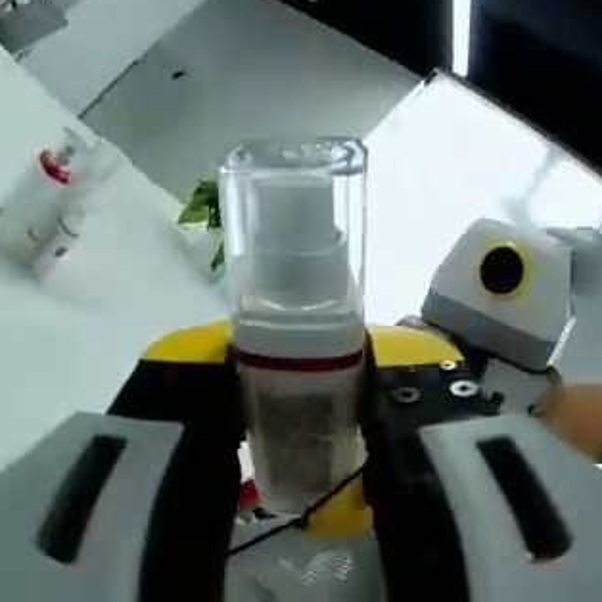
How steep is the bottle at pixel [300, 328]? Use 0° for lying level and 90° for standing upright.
42 degrees
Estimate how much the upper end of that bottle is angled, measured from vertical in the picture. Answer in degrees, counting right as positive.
-2
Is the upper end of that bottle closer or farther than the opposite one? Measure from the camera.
closer
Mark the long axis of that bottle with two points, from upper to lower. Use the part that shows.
[296, 139] and [306, 512]
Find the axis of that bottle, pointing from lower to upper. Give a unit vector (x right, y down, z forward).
[-0.02, -0.92, -0.39]
